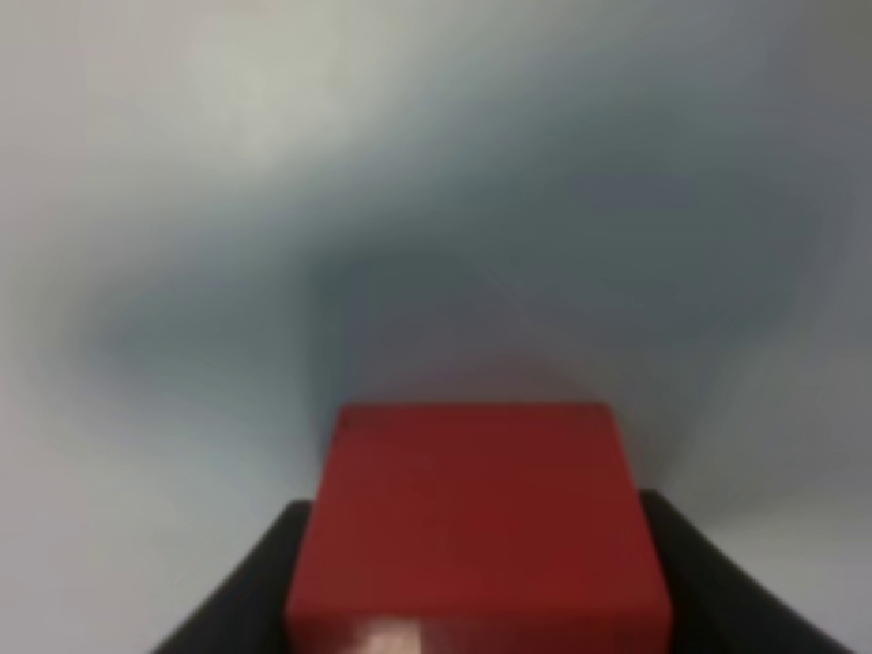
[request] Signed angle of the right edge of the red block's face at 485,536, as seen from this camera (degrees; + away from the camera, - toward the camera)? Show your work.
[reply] Normal (right, down, forward): x=-0.04, y=-0.82, z=-0.57
Result: 0
